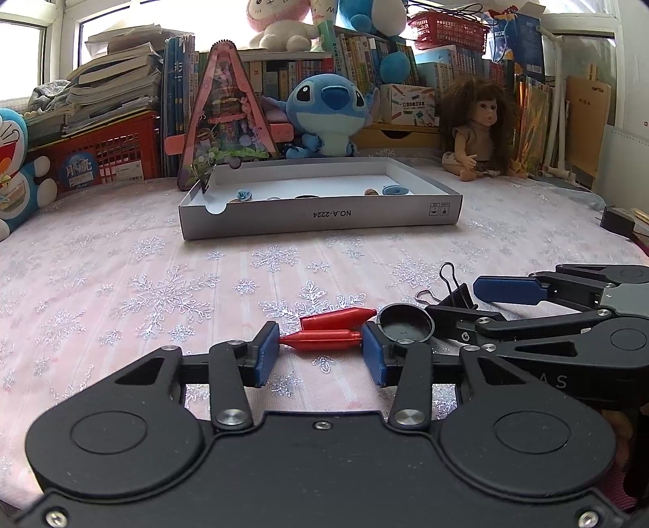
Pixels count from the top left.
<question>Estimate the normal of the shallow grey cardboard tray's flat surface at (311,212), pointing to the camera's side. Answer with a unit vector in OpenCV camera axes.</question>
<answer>(0.20, 0.48, -0.85)</answer>
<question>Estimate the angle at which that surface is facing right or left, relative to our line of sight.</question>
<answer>10 degrees right</answer>
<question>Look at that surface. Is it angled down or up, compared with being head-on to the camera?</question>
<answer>down</answer>
